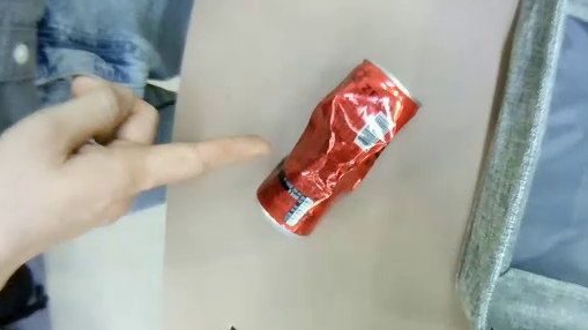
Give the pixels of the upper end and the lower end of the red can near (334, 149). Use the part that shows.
(392, 77) and (277, 223)
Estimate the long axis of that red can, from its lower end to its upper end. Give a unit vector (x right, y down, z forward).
x=0.59, y=-0.78, z=-0.20
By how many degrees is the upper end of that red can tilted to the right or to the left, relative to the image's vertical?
Right by 38°.
